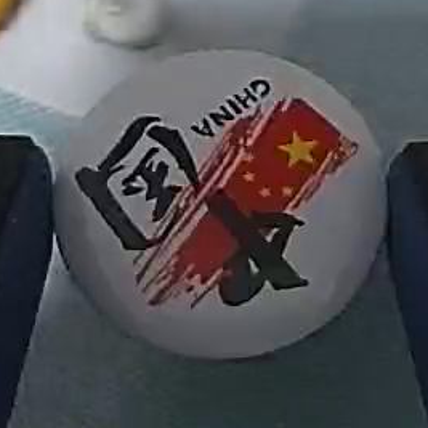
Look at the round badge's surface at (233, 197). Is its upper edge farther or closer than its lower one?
farther
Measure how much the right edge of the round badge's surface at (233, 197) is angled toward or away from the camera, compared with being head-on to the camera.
3 degrees toward
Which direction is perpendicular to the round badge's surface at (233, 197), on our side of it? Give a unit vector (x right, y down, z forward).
[-0.07, -0.30, -0.95]
